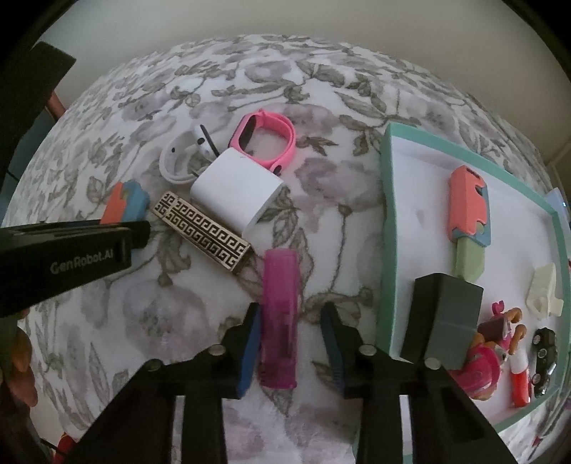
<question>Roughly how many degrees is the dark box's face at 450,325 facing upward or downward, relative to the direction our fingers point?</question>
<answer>28 degrees upward</answer>
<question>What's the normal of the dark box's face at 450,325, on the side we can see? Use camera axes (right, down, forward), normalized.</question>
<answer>[-0.11, -0.31, -0.95]</answer>
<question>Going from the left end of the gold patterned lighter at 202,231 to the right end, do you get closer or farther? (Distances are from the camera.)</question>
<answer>closer</answer>
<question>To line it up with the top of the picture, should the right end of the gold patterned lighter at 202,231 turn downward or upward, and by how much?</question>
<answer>turn it 36 degrees upward</answer>
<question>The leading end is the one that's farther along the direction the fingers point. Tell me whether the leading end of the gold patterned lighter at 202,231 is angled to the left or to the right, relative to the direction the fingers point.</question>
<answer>to the left</answer>
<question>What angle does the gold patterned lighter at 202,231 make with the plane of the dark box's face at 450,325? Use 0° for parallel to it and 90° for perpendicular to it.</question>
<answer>1 degree</answer>
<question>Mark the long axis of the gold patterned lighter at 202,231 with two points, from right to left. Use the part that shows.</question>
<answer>247,263 and 159,199</answer>
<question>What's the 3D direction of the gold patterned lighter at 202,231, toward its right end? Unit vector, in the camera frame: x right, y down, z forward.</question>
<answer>[0.83, 0.50, -0.24]</answer>
